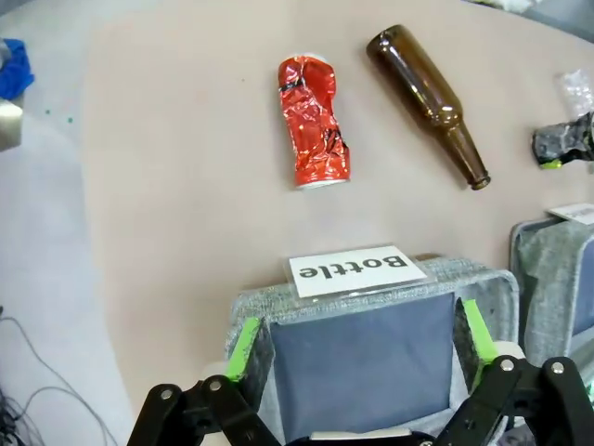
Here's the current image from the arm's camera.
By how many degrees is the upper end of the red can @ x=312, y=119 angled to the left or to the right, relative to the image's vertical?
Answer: To the left by 12 deg
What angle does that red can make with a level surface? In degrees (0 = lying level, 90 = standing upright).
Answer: 1 deg
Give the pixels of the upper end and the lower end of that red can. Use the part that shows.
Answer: x=298, y=55 and x=326, y=184
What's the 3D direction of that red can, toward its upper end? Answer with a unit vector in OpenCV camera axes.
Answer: [-0.19, -0.98, 0.00]
